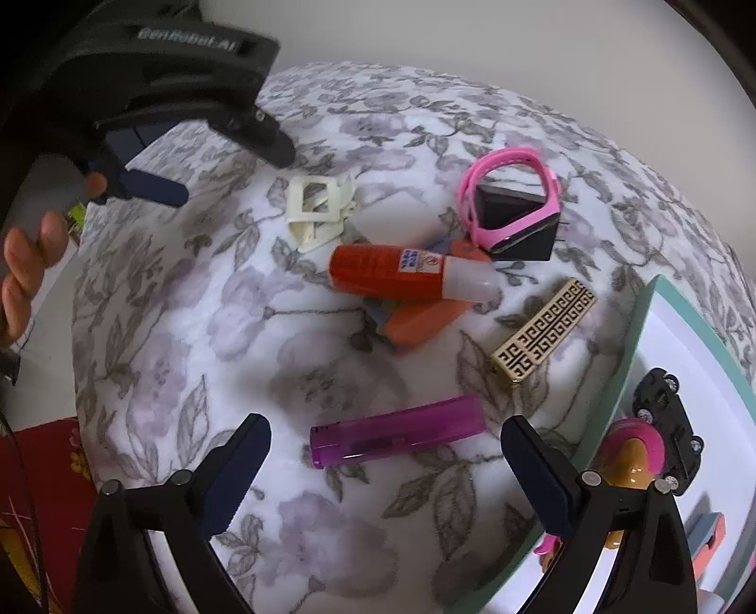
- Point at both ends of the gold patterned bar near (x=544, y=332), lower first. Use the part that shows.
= (x=501, y=378) and (x=584, y=284)
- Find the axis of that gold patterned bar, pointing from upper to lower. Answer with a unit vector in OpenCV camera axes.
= x=-0.79, y=0.56, z=-0.26
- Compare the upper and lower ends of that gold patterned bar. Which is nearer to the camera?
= lower
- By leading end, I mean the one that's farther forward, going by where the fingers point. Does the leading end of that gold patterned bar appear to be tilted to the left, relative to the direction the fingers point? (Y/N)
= N
